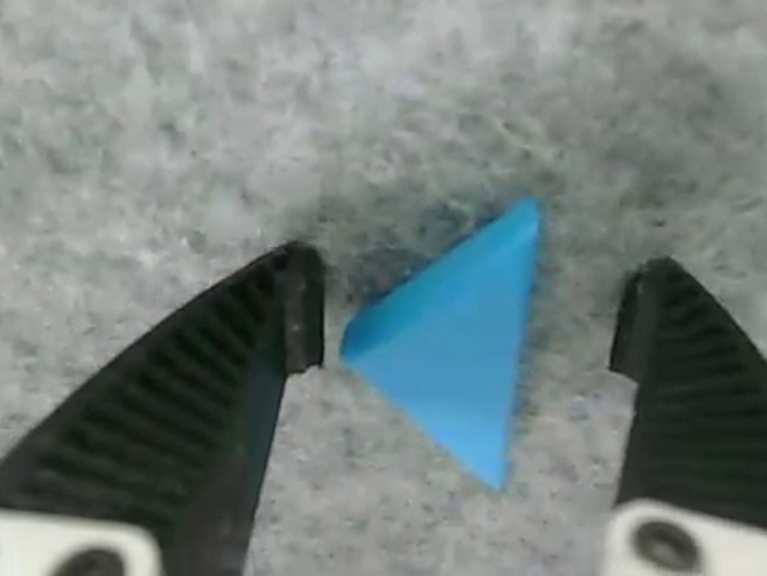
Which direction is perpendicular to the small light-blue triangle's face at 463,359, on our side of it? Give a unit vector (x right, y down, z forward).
[-0.02, 0.61, -0.79]
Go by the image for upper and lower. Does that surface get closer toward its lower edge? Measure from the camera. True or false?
false
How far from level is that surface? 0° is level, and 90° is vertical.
1°
